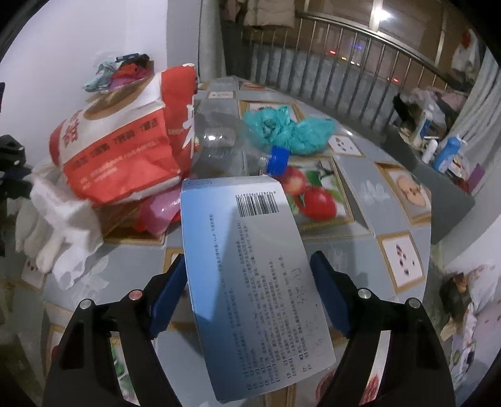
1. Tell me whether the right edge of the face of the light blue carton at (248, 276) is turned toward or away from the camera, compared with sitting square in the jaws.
away
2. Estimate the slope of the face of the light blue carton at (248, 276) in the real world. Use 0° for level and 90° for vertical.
17°
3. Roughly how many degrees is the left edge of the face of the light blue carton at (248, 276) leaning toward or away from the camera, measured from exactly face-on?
14° toward
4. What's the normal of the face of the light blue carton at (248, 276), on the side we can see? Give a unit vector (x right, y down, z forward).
(0.25, -0.42, -0.87)
